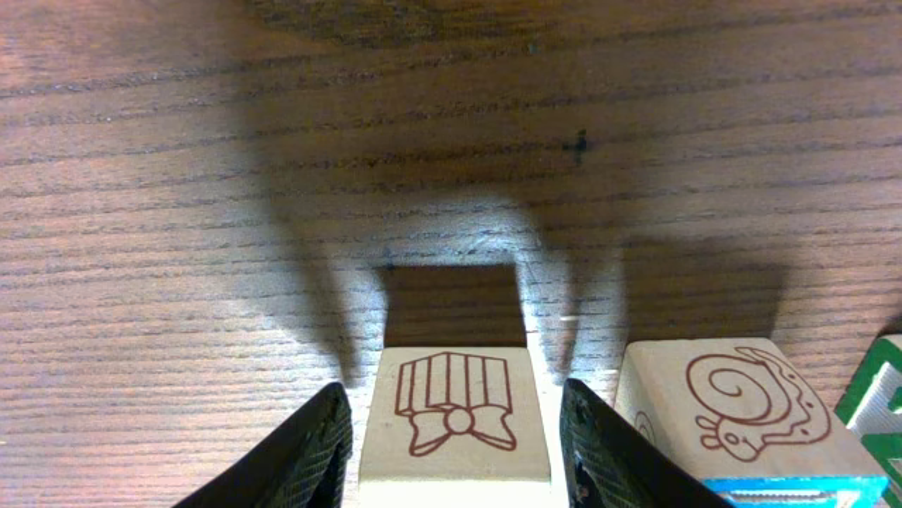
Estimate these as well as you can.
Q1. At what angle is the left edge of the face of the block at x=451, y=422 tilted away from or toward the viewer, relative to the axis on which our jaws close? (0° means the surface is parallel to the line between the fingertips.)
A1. 1 degree away

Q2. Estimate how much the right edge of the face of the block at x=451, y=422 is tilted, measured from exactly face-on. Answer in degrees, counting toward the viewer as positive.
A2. 0

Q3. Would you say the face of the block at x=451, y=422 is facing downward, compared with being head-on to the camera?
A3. no

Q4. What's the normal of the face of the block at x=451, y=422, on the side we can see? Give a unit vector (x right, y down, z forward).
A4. [-0.01, -0.82, -0.57]

